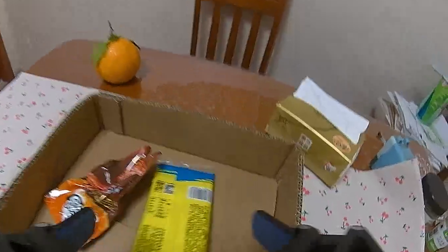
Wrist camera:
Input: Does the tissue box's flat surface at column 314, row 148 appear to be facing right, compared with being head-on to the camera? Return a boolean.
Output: False
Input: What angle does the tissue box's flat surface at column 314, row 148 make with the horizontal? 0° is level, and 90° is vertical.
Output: 88 deg
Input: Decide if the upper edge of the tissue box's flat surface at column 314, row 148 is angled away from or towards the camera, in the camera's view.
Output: Towards
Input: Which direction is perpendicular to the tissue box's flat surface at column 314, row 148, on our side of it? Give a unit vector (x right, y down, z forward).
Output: x=-0.66, y=0.37, z=-0.65
